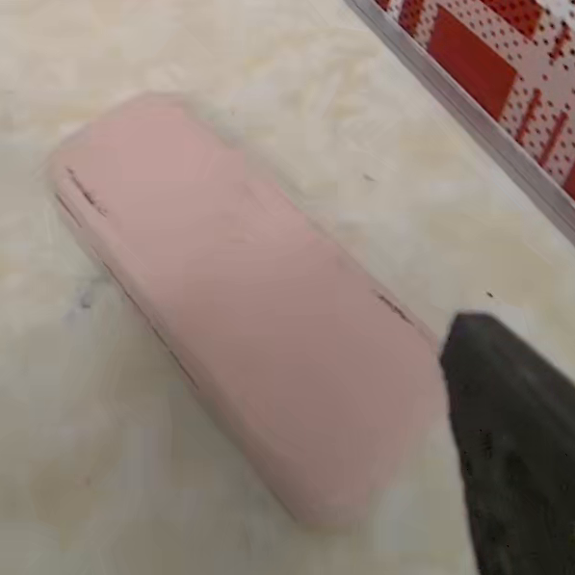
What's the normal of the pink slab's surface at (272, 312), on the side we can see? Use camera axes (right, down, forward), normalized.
(0.10, -0.49, -0.87)

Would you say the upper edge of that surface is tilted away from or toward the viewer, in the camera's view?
Away.

